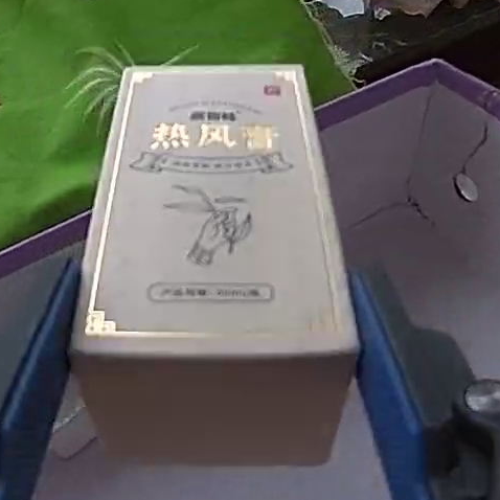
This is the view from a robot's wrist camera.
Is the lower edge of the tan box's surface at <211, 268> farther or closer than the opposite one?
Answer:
closer
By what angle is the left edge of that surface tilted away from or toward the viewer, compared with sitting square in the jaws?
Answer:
1 degree away
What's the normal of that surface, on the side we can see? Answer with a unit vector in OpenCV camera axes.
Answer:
x=0.02, y=-0.66, z=-0.75
